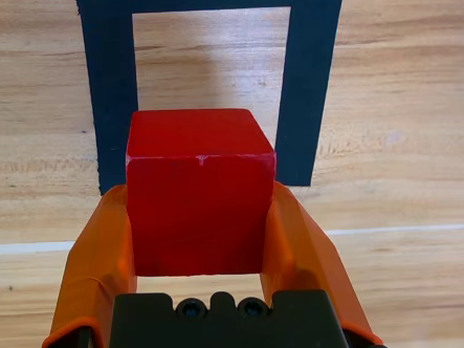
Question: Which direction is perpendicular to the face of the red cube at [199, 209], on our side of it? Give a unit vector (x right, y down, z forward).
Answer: [0.18, 0.46, -0.87]

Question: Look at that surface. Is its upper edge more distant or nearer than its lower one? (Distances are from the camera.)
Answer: nearer

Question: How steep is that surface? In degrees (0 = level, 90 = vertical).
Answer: 2 degrees

